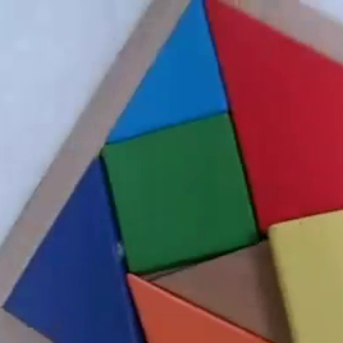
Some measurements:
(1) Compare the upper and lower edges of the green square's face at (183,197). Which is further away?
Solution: upper
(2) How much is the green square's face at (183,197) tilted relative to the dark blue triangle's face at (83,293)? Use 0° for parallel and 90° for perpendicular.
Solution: 2 degrees
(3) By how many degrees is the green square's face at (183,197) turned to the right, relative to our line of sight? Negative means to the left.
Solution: -18
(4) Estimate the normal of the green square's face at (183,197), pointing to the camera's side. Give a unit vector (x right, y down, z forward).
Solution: (-0.32, -0.26, -0.91)
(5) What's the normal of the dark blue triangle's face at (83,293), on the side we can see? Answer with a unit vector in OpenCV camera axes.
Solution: (-0.36, -0.24, -0.90)
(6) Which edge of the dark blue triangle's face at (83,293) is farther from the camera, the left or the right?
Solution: left
